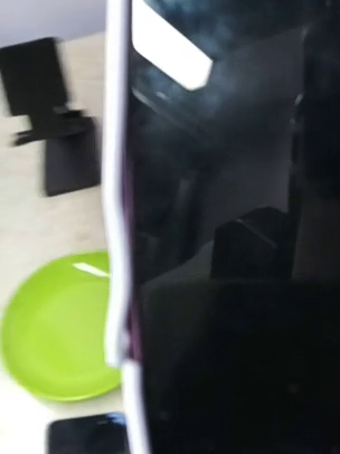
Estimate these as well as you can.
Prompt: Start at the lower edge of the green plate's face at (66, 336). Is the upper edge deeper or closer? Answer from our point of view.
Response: Deeper.

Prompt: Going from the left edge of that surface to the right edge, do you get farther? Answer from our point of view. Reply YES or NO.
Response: NO

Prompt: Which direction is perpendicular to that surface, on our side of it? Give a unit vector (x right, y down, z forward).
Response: x=-0.18, y=-0.64, z=-0.75

